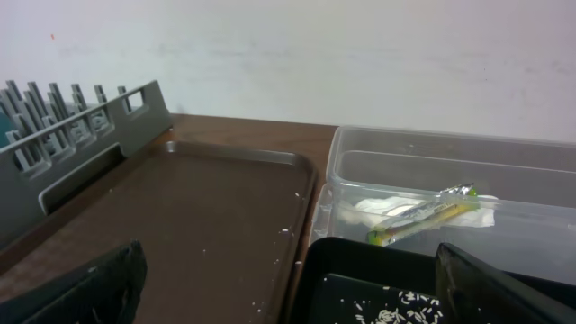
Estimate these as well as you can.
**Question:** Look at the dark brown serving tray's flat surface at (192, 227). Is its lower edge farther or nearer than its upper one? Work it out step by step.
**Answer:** Normal (right, down, forward): (0.00, -0.86, -0.51)
Result: Nearer

